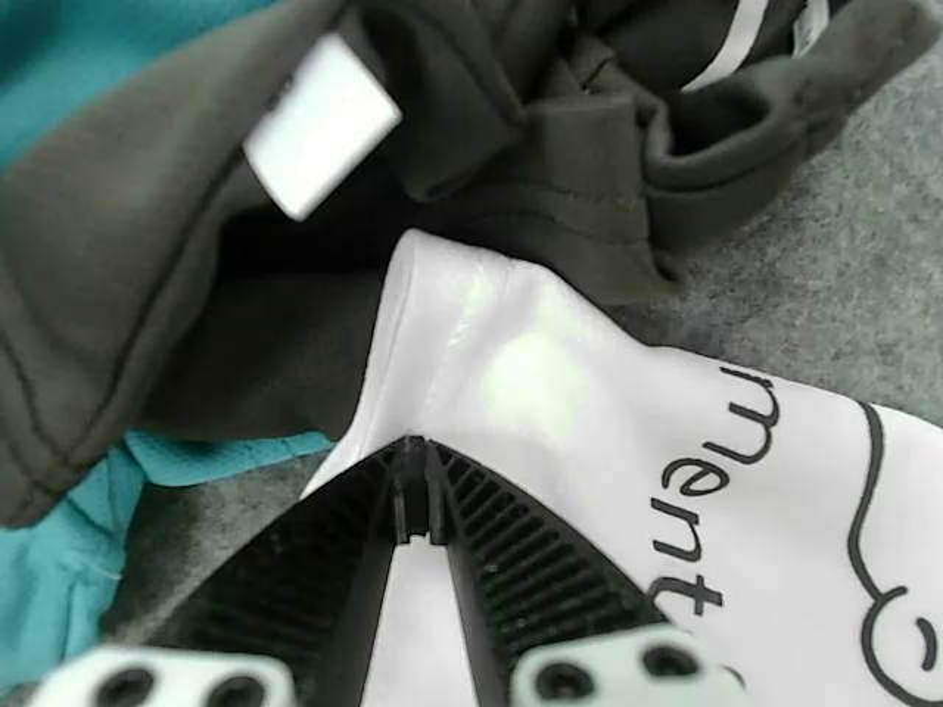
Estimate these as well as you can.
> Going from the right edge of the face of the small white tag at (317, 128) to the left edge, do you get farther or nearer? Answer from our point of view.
farther
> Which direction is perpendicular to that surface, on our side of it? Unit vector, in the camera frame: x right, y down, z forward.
(-0.20, -0.12, -0.97)
